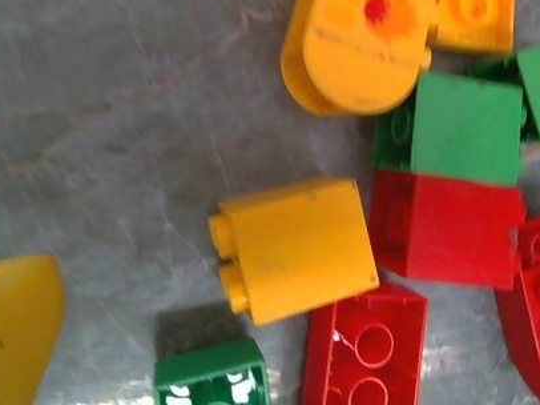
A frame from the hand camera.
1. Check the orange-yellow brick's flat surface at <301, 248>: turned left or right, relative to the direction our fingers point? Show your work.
Normal (right, down, forward): x=0.19, y=0.06, z=-0.98
Fingers: x=0.06, y=-0.62, z=0.78
Result: right
